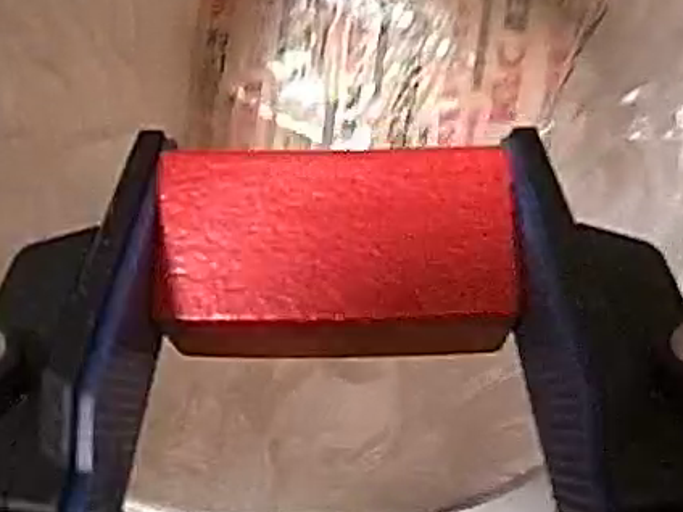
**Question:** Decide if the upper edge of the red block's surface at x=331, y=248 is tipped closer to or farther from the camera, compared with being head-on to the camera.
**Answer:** Farther from the camera.

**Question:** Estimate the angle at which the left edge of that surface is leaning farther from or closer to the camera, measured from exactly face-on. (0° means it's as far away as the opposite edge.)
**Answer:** 3° farther from the camera.

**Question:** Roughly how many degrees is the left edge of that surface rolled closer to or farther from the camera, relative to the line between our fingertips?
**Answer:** 3° farther from the camera.

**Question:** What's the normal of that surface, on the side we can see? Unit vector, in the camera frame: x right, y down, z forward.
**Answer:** (-0.04, -0.28, -0.96)

